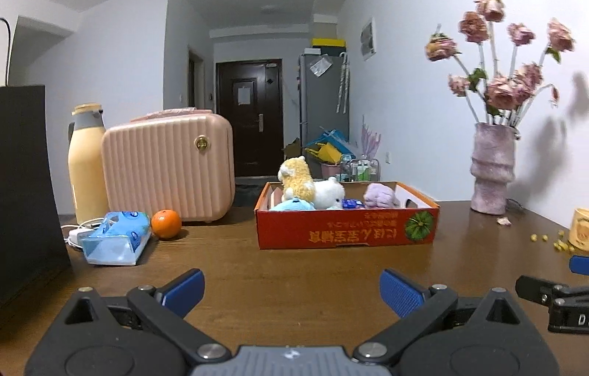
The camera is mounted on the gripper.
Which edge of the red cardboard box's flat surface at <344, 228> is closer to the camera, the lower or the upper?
the upper edge

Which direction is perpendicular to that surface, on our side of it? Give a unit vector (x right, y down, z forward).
[0.00, 0.28, -0.96]

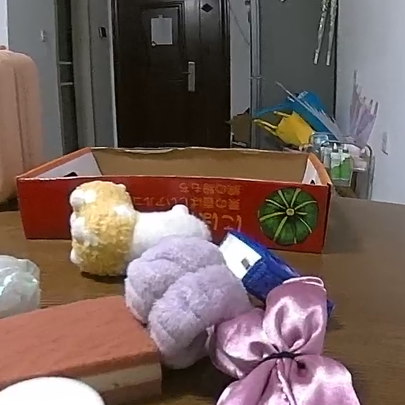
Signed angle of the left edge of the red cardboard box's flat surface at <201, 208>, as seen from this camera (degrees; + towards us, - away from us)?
-8

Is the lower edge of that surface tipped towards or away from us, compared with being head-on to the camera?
away from us

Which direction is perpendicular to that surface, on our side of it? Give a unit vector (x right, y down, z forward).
[-0.13, 0.28, -0.95]

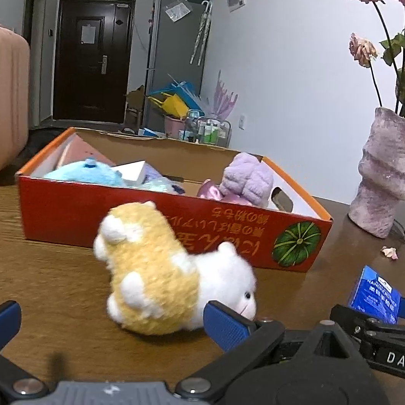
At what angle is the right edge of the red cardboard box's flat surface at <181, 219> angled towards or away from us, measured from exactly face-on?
away from us by 7 degrees

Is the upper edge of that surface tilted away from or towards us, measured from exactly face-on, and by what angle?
towards us by 32 degrees

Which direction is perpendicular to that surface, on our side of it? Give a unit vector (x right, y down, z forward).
[0.16, 0.48, -0.86]

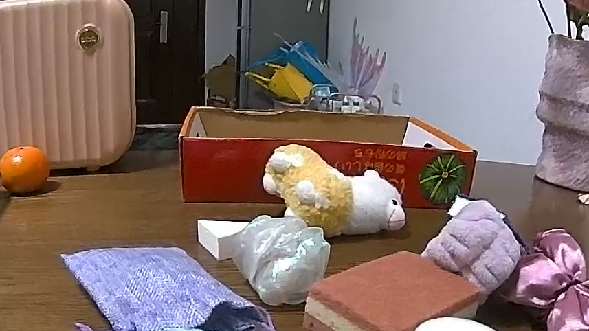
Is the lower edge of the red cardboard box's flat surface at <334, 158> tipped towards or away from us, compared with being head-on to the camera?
away from us

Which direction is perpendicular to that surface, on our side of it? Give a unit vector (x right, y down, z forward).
[0.13, 0.30, -0.94]

